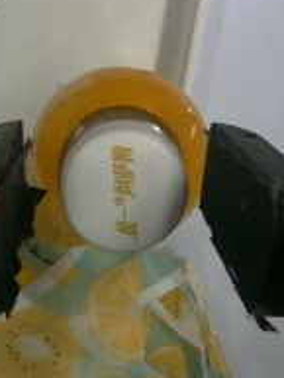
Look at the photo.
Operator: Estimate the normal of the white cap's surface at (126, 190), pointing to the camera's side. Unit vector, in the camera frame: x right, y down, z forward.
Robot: x=0.08, y=0.34, z=-0.94
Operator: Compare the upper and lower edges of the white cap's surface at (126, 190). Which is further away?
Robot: Lower.
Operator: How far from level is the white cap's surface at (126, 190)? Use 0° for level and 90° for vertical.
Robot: 6°.
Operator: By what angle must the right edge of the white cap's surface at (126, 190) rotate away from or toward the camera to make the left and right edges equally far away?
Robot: Turn it toward the camera by 3°.
